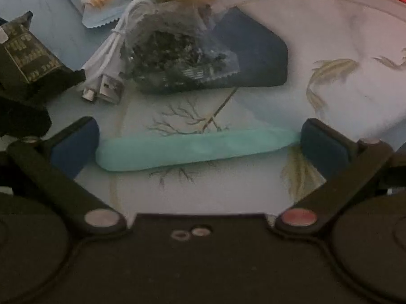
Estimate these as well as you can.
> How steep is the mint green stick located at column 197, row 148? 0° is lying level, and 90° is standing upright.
3 degrees
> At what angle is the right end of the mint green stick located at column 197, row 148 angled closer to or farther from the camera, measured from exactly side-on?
farther by 7 degrees
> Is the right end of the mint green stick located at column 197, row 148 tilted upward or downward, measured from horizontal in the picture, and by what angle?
up by 6 degrees
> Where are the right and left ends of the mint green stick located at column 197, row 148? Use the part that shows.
column 299, row 133 and column 95, row 156
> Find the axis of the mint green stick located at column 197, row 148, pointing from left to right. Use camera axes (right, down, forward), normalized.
x=0.99, y=-0.12, z=0.12
